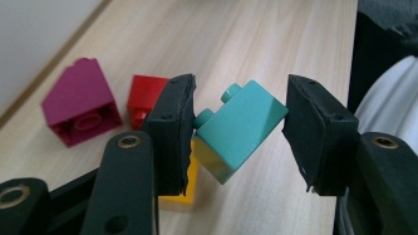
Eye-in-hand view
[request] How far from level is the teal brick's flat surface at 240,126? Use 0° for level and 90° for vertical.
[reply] 5 degrees
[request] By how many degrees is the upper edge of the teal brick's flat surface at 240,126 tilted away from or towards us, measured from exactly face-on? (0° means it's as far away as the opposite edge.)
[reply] away by 19 degrees
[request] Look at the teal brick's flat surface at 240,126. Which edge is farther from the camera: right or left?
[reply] right
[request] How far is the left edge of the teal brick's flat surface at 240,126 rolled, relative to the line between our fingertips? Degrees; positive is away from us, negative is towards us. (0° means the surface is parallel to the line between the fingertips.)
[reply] -7
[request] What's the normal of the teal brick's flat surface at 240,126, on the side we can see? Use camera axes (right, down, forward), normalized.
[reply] x=0.09, y=-0.34, z=-0.93
